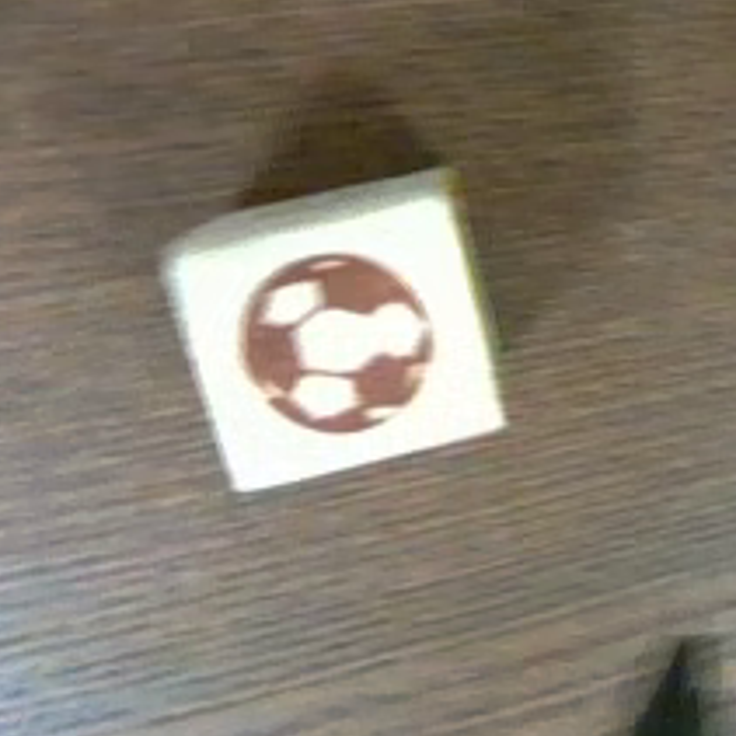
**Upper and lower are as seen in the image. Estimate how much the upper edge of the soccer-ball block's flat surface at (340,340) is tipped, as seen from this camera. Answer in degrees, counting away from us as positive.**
-13

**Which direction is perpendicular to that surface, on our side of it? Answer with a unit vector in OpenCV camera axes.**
[-0.09, 0.25, -0.96]

